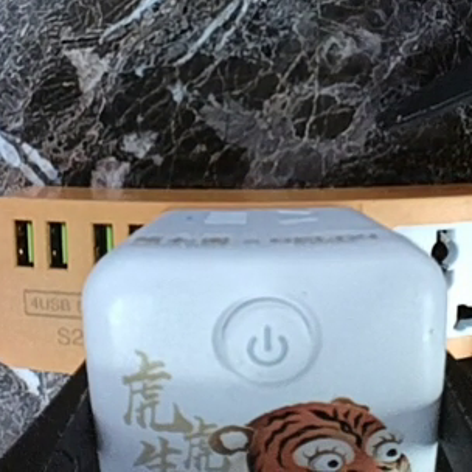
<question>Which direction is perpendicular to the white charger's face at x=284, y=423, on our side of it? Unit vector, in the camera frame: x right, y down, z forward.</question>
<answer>(-0.02, 0.15, -0.99)</answer>
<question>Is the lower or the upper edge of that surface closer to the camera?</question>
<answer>the upper edge</answer>
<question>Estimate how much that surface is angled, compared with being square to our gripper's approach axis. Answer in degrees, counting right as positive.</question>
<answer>3</answer>
